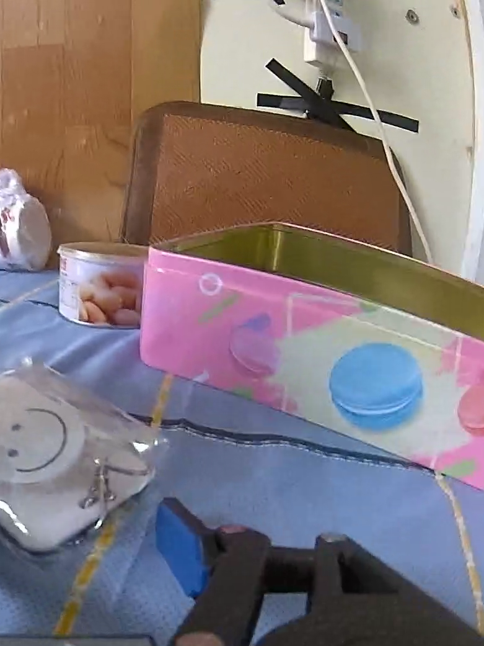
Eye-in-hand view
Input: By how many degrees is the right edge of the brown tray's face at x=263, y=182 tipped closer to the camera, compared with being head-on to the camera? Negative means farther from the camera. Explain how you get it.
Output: Normal (right, down, forward): x=0.11, y=0.07, z=-0.99
Result: -10
